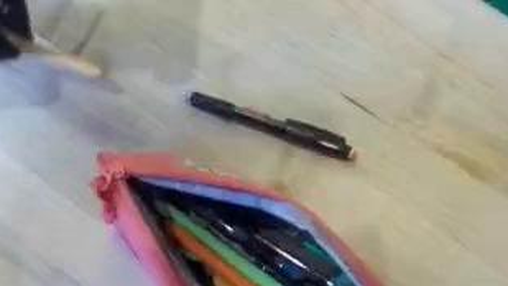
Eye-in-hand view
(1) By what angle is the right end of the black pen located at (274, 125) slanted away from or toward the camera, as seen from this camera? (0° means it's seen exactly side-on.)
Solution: 17 deg toward the camera
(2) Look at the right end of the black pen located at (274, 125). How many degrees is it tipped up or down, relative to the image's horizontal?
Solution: 18 deg down
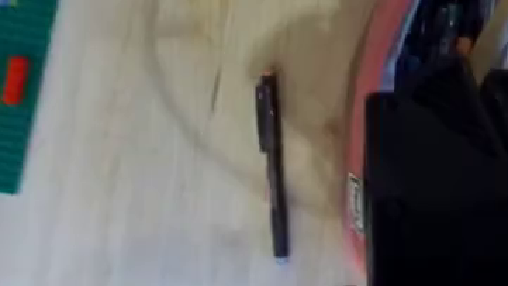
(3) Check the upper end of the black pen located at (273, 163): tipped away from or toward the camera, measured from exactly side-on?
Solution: toward the camera
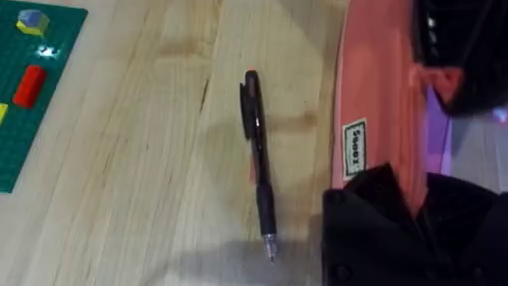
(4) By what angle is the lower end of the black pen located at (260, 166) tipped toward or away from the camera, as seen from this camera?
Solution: 21 deg toward the camera
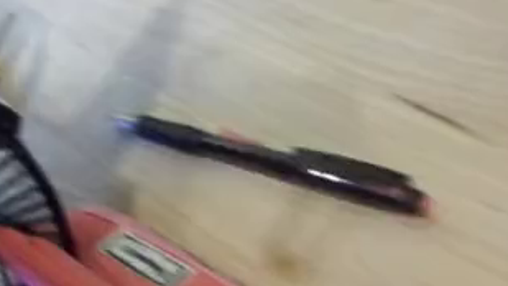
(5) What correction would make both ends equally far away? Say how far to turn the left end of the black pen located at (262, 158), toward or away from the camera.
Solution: turn it 11 deg toward the camera
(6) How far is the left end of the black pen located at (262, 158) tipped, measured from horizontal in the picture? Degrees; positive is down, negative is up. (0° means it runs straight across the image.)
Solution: -15
